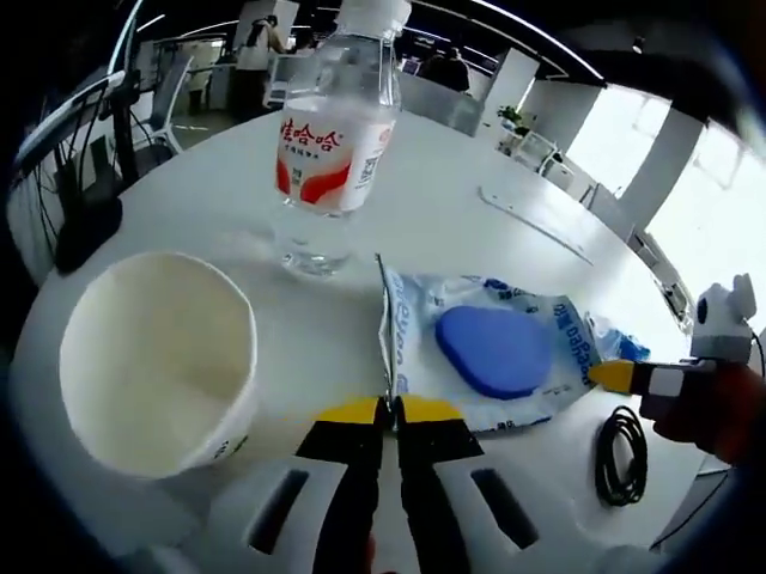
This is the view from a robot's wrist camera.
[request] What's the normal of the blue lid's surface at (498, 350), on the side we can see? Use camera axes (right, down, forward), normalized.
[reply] (0.25, -0.61, -0.75)
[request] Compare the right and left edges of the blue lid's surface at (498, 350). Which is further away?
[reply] the right edge
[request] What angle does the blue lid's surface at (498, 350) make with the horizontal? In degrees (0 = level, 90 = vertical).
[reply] 2 deg
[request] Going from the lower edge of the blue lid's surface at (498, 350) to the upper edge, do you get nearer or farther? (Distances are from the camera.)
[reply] farther
